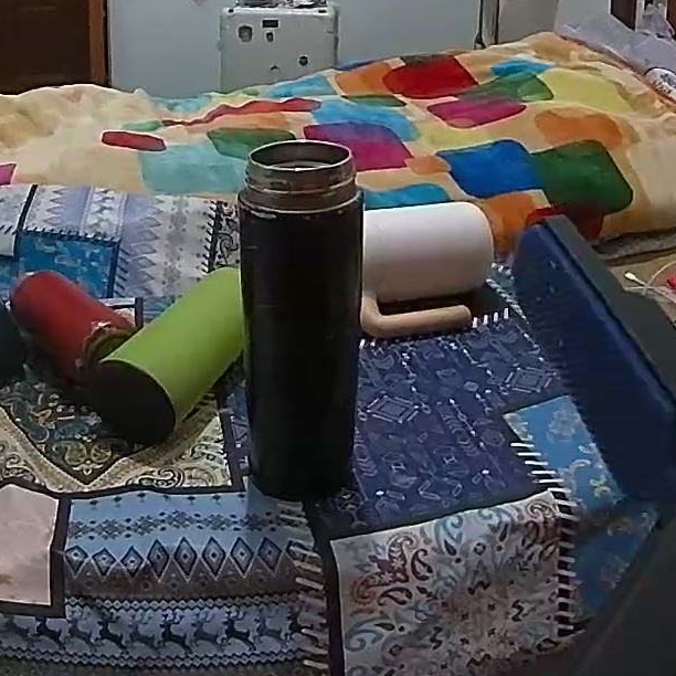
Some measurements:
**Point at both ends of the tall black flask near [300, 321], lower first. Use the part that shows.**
[303, 498] and [294, 141]

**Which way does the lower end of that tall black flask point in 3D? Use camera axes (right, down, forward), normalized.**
[0.01, 0.86, 0.51]

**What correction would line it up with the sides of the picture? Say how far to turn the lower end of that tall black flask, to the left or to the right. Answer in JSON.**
{"turn": "left", "degrees": 1}

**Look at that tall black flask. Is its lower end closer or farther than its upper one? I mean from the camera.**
farther

